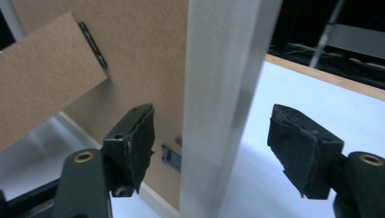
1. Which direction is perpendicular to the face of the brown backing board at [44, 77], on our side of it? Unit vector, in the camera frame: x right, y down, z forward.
[0.14, 0.15, -0.98]
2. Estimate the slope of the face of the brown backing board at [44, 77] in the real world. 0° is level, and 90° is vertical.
59°.
